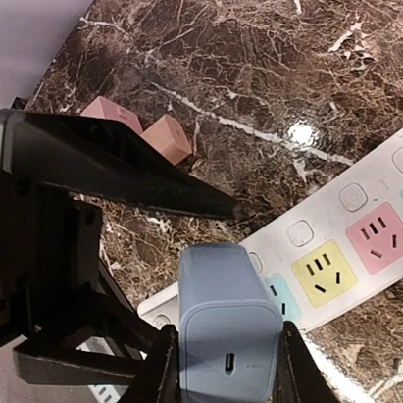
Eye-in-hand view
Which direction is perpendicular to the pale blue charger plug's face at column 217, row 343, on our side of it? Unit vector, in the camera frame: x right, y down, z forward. x=0.03, y=0.21, z=-0.98
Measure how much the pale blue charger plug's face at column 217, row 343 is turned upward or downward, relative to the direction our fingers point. upward by 19 degrees
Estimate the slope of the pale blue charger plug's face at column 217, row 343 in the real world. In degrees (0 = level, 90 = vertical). 40 degrees
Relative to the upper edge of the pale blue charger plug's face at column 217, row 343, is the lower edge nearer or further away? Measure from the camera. further away
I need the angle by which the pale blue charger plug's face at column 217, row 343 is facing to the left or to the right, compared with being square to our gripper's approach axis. to the right by 7 degrees
